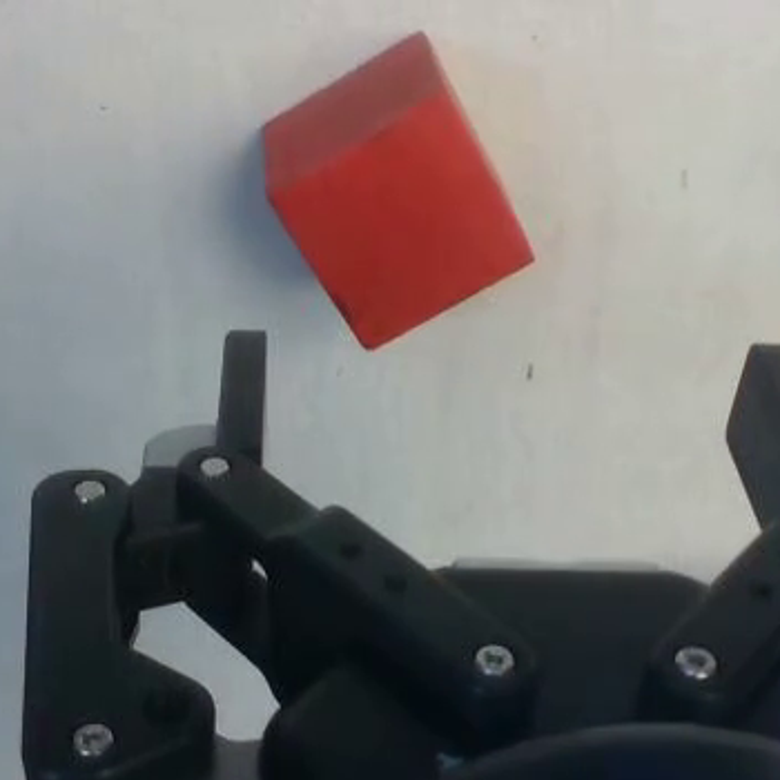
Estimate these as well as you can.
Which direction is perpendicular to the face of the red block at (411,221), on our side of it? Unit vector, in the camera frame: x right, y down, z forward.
[0.08, 0.52, -0.85]

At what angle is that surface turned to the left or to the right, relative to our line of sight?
6 degrees right

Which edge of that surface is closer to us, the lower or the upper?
Upper

